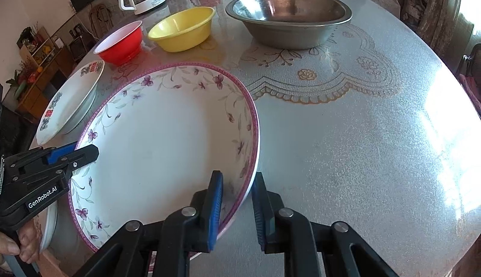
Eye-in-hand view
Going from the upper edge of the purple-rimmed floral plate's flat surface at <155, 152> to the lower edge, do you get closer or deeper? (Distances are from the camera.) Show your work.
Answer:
Normal (right, down, forward): [-0.16, -0.48, -0.87]
Result: closer
